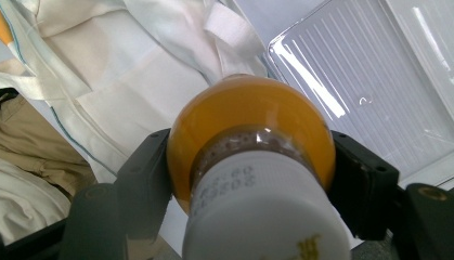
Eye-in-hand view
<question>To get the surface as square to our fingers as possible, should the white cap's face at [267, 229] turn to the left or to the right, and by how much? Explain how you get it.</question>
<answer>Normal (right, down, forward): [-0.02, 0.10, -1.00]
Fingers: [-0.02, -0.31, 0.95]
Result: Turn it 2° to the right.</answer>
